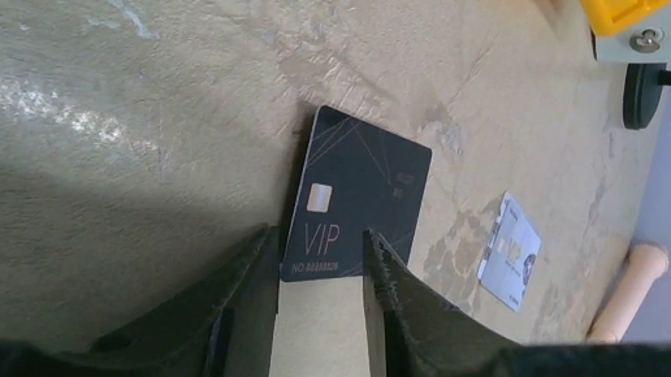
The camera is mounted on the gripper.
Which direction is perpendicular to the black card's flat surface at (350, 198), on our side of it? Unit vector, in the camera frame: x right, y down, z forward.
x=0.76, y=0.21, z=-0.62

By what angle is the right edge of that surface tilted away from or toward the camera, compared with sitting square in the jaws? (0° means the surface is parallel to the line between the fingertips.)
50° away from the camera

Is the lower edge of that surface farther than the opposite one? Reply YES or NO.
YES

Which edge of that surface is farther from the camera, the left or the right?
The right edge

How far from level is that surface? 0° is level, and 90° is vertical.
1°

